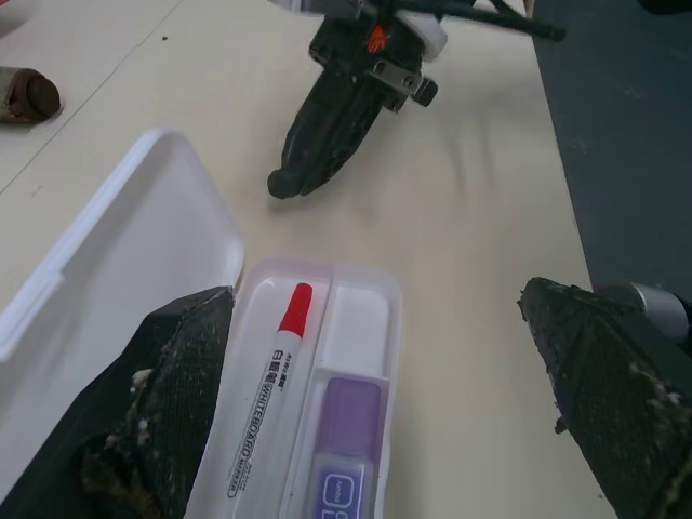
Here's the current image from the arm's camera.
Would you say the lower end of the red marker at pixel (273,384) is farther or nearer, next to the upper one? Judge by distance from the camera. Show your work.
Ends: lower (234,500); upper (308,284)
Axis, upper to lower (right, down, forward): (-0.23, 0.79, -0.57)
Result: nearer

